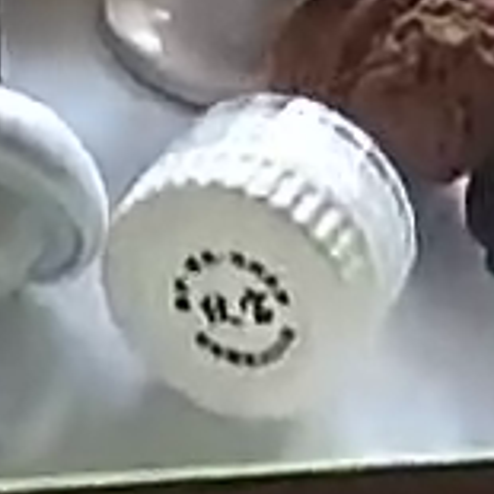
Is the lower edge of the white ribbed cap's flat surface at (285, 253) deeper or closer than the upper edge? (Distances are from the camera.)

deeper

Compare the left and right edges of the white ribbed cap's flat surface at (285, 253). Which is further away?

the left edge

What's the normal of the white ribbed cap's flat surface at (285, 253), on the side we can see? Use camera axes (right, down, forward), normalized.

(-0.30, 0.38, -0.88)

